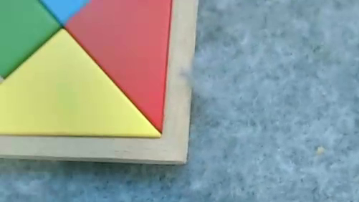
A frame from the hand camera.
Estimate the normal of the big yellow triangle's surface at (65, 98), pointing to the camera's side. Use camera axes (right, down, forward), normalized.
(-0.24, -0.33, -0.91)
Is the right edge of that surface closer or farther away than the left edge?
Closer.
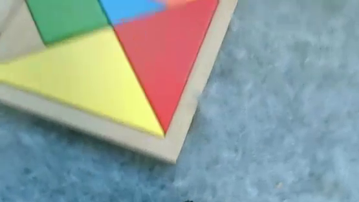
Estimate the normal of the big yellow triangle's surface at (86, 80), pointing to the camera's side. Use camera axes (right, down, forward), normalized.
(0.02, -0.39, -0.92)
